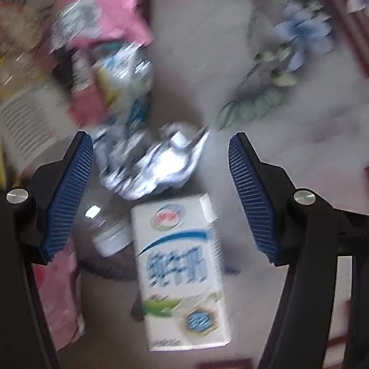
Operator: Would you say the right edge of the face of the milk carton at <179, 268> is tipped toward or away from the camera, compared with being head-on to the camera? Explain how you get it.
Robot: Normal (right, down, forward): x=-0.21, y=-0.17, z=-0.96
Result: toward
